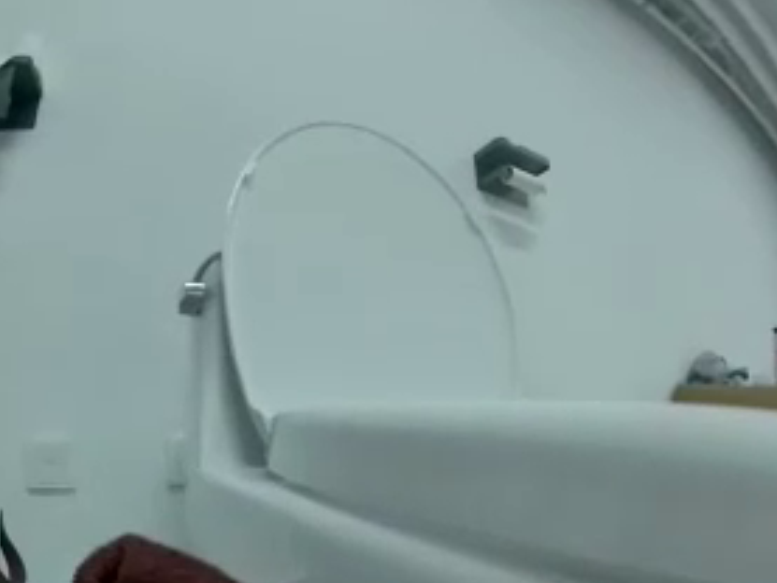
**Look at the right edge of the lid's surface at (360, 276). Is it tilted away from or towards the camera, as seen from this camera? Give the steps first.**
Normal (right, down, forward): [0.49, -0.49, -0.72]
Result: Away

